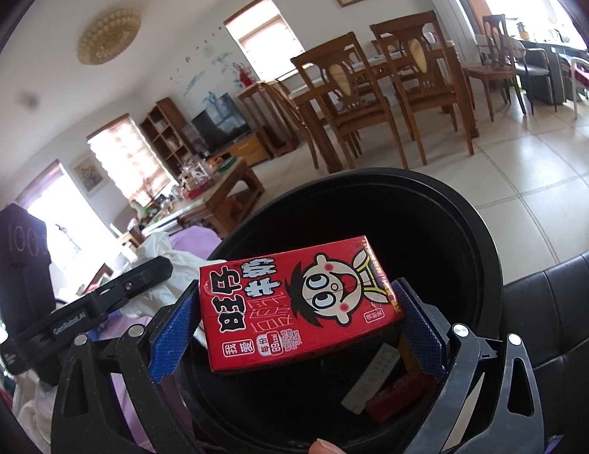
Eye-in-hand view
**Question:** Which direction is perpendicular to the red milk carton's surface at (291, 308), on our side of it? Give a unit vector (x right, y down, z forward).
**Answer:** (0.03, -0.62, -0.78)

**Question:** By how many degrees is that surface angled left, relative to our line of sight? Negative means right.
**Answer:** -1

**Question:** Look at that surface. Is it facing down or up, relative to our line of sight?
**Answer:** up

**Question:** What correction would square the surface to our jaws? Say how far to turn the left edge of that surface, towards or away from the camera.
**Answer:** turn it 1° away from the camera

